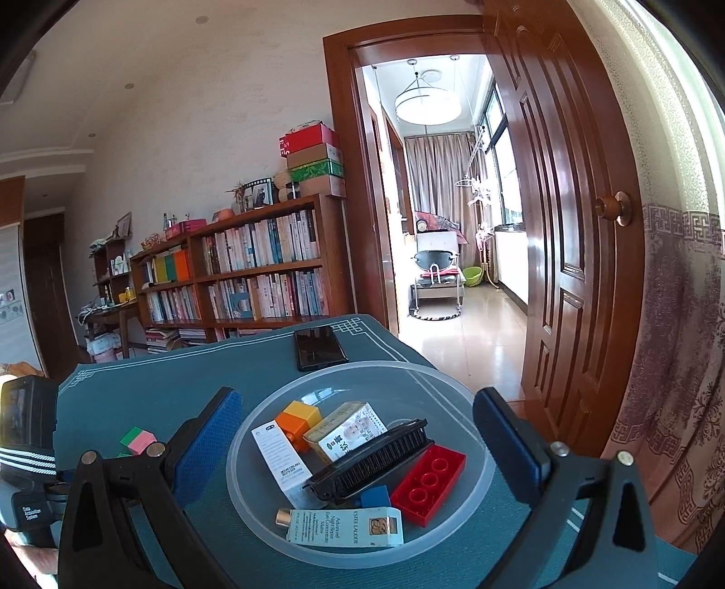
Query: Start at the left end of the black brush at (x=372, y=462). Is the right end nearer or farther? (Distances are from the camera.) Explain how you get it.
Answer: Ends: right (x=429, y=424); left (x=312, y=495)
Axis, left to right (right, down, forward): [0.80, -0.21, 0.56]
Result: Farther.
